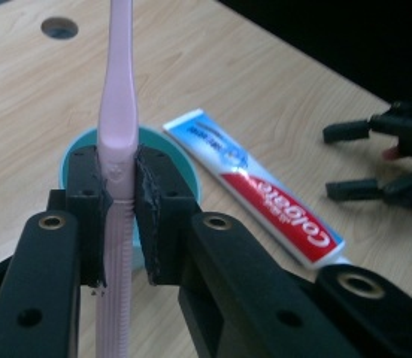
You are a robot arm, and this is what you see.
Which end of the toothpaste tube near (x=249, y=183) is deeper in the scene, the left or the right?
Left.
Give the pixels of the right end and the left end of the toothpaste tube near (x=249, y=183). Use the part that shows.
(x=337, y=268) and (x=177, y=112)
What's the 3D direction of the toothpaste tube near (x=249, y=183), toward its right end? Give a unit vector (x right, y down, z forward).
(0.65, 0.72, -0.26)
